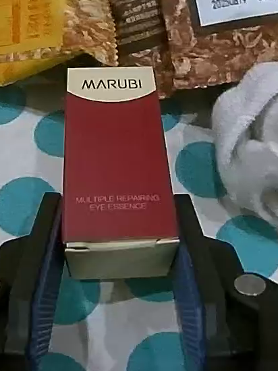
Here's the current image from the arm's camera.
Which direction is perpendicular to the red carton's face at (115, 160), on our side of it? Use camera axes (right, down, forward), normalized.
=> (0.01, -0.47, -0.88)
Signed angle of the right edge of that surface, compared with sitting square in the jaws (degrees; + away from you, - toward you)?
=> -2
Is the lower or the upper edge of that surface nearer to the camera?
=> Lower.
